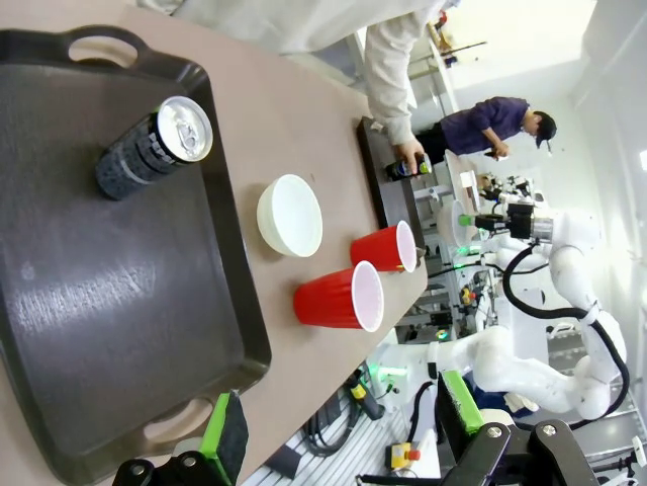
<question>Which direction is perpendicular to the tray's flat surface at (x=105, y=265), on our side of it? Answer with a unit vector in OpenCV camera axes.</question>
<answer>[0.85, -0.17, -0.50]</answer>
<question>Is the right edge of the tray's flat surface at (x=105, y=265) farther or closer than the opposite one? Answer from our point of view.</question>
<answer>Farther.</answer>
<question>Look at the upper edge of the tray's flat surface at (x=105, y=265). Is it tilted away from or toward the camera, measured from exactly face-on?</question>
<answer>Away from the camera.</answer>
